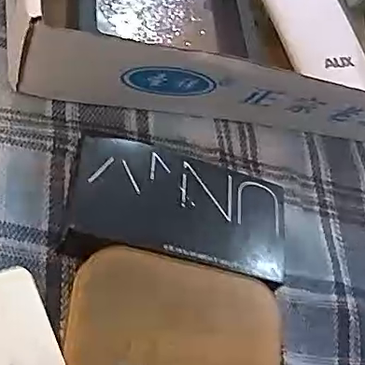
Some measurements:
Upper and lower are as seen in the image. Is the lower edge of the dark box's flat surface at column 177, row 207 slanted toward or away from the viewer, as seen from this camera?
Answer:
Toward the viewer.
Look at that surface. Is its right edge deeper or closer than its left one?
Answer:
Deeper.
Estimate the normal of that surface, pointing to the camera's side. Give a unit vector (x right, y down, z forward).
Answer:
x=0.40, y=-0.47, z=-0.79
